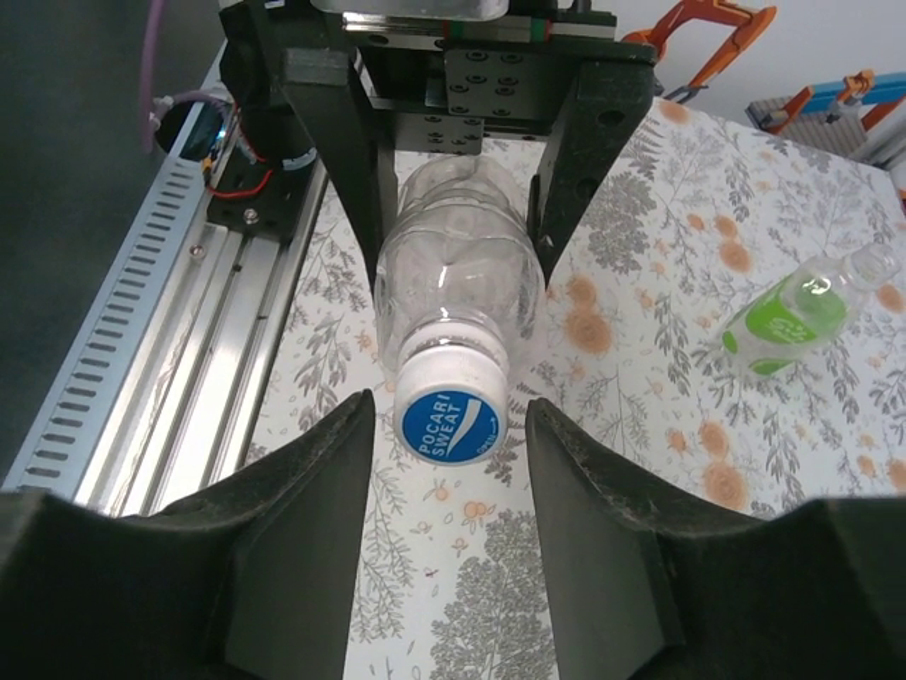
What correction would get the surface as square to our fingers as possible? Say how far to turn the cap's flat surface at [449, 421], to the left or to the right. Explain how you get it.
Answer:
Normal (right, down, forward): x=-0.02, y=0.53, z=-0.85
Fingers: x=0.01, y=-0.77, z=0.64
Result: turn it 1 degree right
